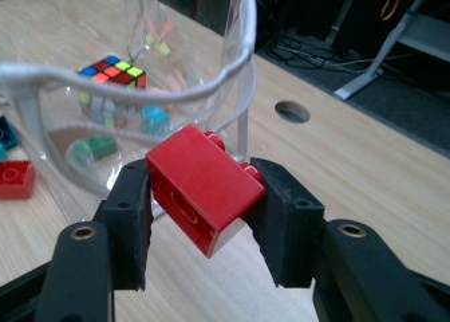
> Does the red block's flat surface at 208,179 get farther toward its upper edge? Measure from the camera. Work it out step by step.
Normal (right, down, forward): x=0.16, y=-0.52, z=-0.84
Result: Yes
